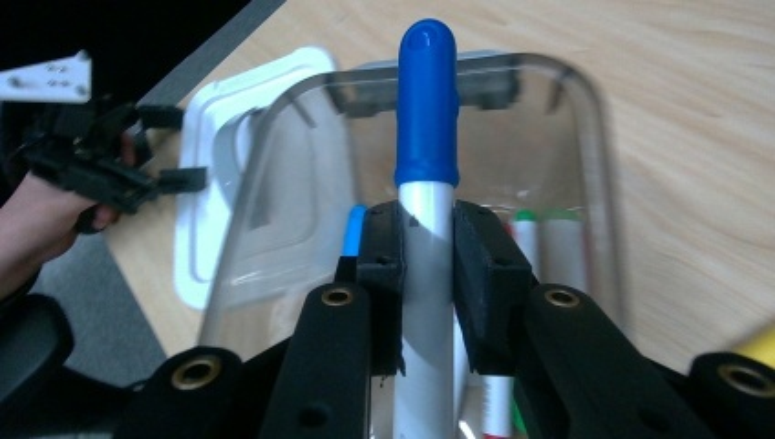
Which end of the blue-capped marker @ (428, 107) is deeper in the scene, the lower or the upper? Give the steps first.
Ends: upper (424, 19); lower (432, 186)
Axis, lower to upper (right, down, forward): x=-0.03, y=-0.99, z=0.13
Result: Upper

